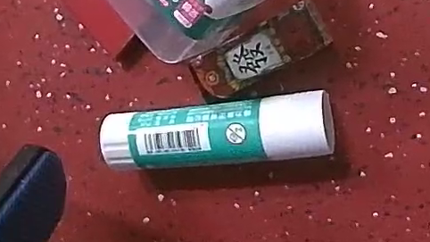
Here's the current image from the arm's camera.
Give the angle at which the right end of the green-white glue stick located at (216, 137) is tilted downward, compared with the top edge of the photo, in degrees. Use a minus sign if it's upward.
-5

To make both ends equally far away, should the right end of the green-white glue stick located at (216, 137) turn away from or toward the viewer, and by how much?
Turn it away from the viewer by 21 degrees

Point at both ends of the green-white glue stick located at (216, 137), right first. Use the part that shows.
(335, 124) and (98, 145)

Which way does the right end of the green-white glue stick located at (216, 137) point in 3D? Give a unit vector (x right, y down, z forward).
(0.93, -0.10, -0.34)

